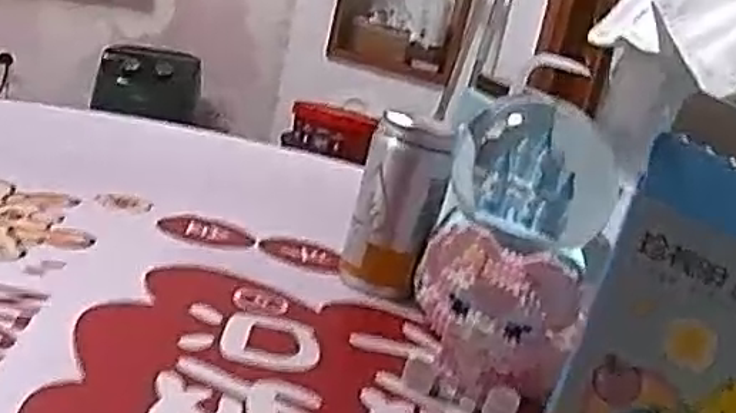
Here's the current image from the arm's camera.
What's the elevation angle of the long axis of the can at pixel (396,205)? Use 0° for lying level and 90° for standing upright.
87 deg

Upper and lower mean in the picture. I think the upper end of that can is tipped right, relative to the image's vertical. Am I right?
yes

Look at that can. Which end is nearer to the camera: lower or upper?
upper

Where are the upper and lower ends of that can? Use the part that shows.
(422,117) and (368,292)

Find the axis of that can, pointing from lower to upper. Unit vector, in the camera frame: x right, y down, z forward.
(0.29, -0.93, -0.21)

